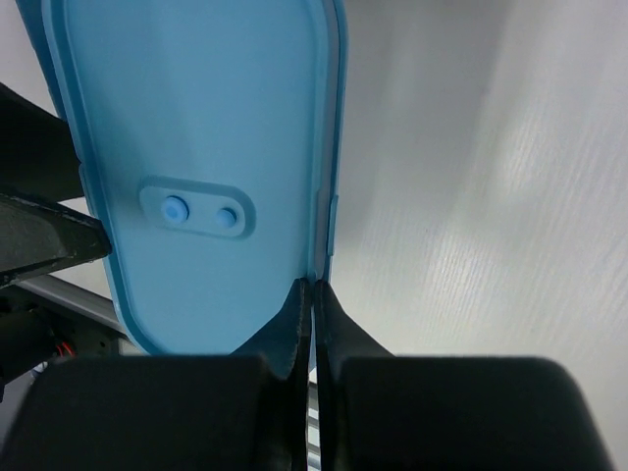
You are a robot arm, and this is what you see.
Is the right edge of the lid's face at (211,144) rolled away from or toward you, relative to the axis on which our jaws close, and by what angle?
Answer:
toward me by 13°
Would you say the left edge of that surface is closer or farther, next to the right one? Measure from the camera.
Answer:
farther
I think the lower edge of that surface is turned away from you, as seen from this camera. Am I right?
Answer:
yes
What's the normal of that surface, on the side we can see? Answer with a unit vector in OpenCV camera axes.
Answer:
[-0.24, 0.43, -0.87]
